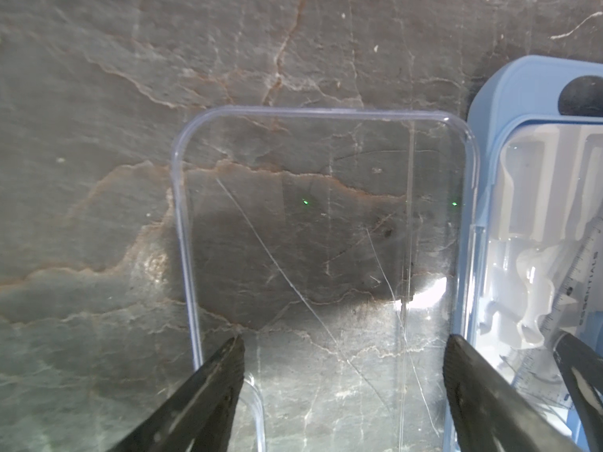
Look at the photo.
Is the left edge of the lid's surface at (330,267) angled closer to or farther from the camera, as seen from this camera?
Closer.
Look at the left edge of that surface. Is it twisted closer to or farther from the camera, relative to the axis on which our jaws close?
Closer.
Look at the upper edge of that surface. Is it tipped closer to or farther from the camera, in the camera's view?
Closer.
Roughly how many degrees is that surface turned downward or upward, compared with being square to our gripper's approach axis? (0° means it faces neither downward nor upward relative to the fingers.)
15 degrees up.
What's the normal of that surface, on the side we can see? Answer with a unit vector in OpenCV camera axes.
x=0.14, y=0.25, z=-0.96
